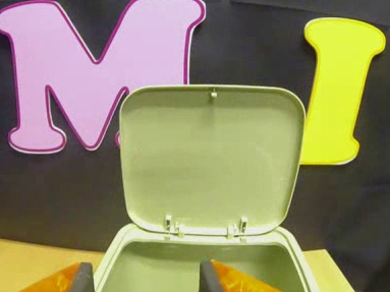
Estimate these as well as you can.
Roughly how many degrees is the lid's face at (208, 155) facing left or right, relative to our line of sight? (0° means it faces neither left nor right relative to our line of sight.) 0 deg
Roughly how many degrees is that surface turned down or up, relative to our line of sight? down by 25 deg
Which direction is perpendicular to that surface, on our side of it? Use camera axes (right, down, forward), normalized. x=-0.03, y=0.39, z=-0.92
